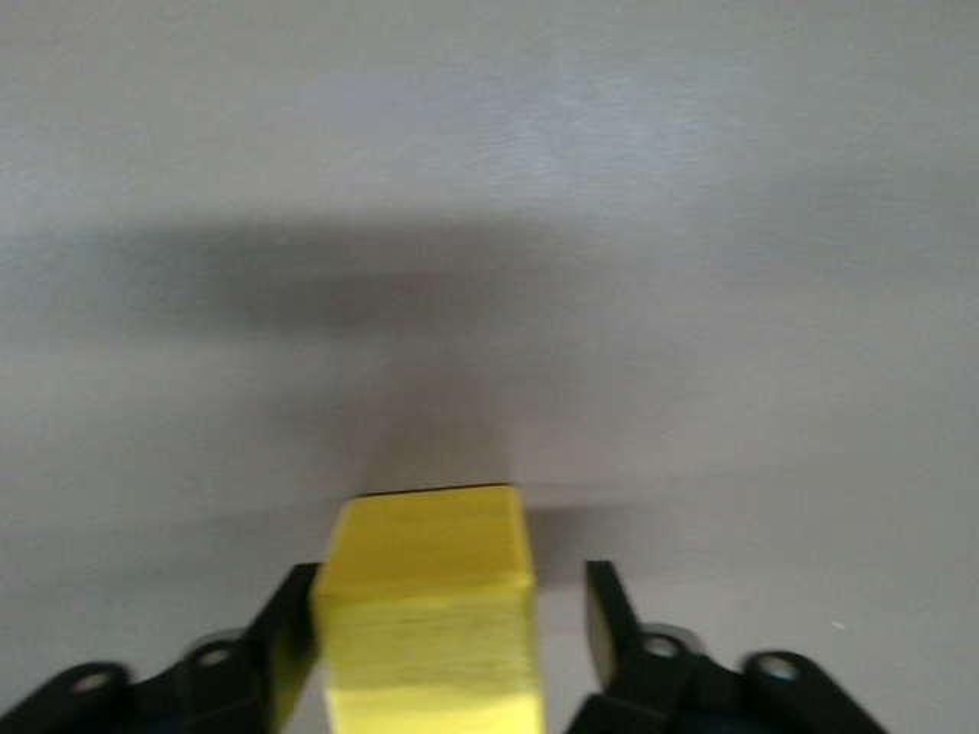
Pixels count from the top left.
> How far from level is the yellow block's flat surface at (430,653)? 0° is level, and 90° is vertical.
3°.
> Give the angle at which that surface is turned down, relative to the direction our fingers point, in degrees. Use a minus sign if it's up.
11
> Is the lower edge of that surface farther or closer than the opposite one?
Farther.
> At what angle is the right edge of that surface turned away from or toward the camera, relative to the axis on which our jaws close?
1° away.
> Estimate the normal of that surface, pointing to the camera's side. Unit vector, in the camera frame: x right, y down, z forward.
[0.03, 0.30, -0.95]
